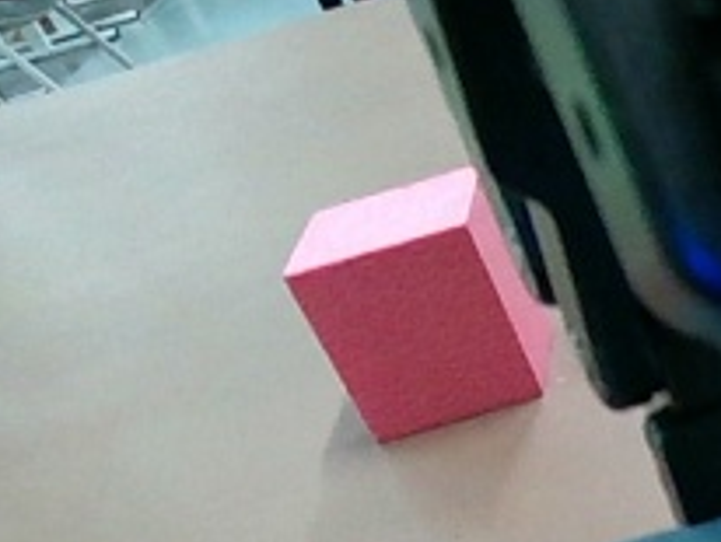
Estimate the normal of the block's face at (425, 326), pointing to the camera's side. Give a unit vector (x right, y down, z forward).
(-0.18, 0.37, -0.91)

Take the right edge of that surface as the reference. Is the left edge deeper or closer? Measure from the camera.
deeper

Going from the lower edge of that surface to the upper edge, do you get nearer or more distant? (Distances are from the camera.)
nearer

